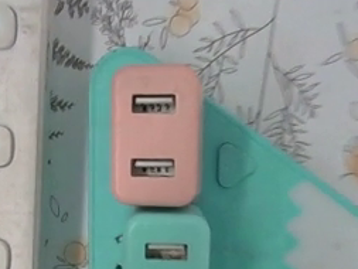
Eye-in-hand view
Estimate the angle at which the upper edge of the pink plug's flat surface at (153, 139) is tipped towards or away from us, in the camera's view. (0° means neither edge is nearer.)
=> 0°.
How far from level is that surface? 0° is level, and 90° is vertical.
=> 8°.
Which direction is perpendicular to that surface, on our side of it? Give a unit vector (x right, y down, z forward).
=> x=0.01, y=-0.01, z=-1.00
